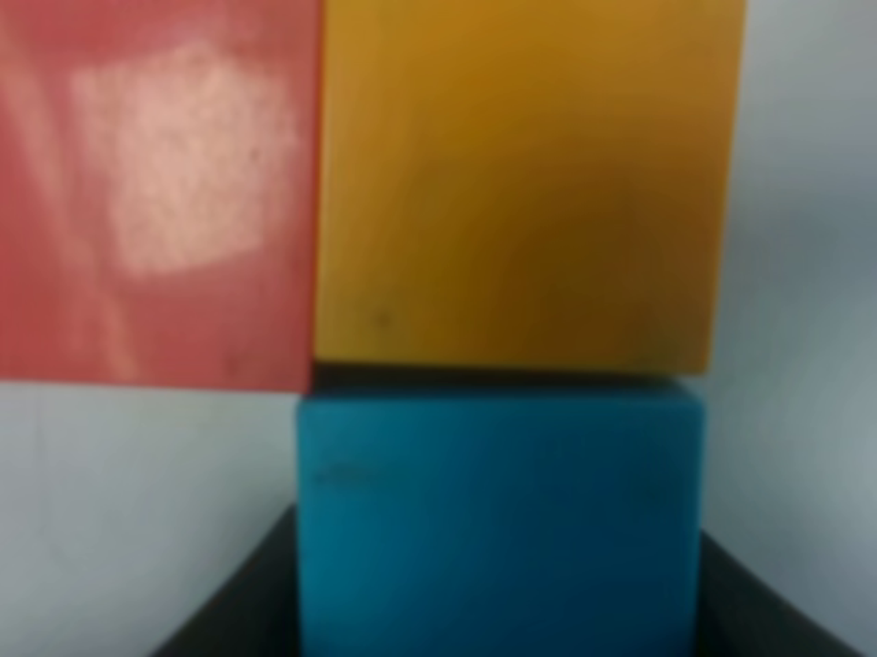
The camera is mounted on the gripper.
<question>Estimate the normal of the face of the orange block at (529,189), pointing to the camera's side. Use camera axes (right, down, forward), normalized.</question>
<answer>(0.10, 0.11, -0.99)</answer>
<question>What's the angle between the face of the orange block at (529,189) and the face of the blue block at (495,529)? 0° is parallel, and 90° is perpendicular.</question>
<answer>5°</answer>
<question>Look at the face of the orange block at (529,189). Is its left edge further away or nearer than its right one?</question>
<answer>Nearer</answer>
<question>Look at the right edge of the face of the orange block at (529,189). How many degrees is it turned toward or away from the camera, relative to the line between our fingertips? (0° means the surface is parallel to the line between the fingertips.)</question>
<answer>Away from the camera by 6°</answer>
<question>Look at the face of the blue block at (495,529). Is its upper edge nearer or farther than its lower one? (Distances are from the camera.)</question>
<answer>Nearer</answer>
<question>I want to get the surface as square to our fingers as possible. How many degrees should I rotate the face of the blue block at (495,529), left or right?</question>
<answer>Turn it left by 3°</answer>
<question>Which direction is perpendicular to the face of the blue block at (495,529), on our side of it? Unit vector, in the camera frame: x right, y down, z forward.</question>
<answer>(0.05, 0.19, -0.98)</answer>
